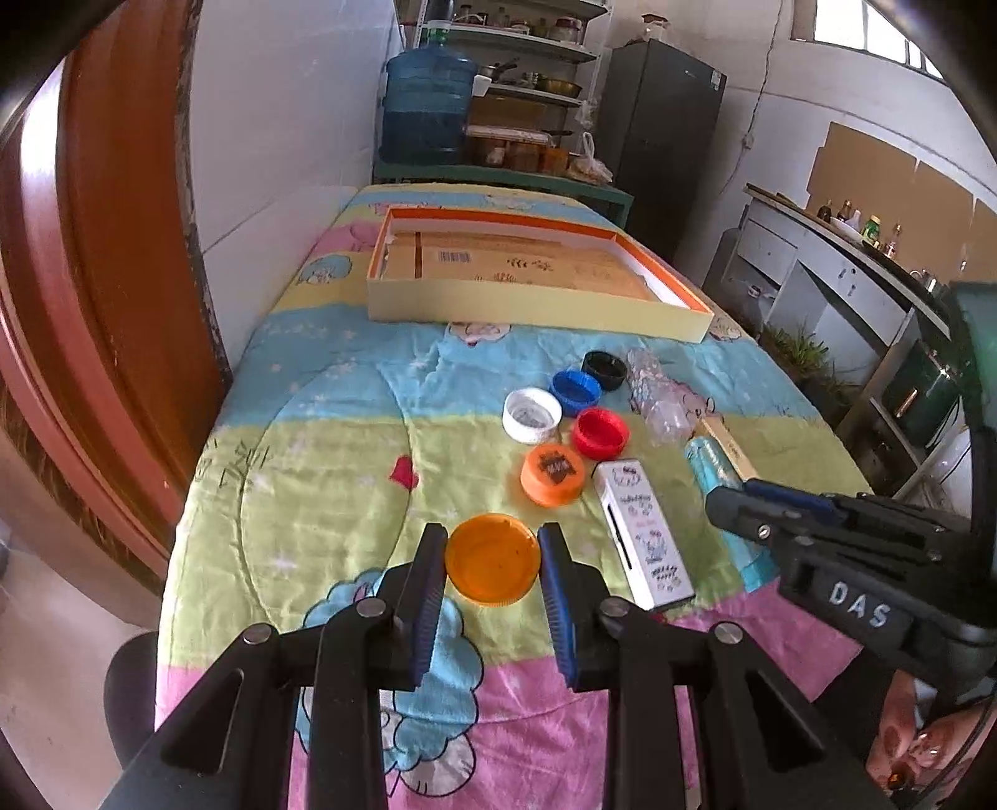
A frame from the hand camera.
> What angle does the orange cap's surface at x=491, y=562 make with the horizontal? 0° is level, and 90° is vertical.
20°
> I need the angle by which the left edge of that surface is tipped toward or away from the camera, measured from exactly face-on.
toward by 3°
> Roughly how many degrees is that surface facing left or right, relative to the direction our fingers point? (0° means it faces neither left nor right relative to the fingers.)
right by 3°
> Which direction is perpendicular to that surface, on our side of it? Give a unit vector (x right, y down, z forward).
(0.06, -0.48, -0.88)
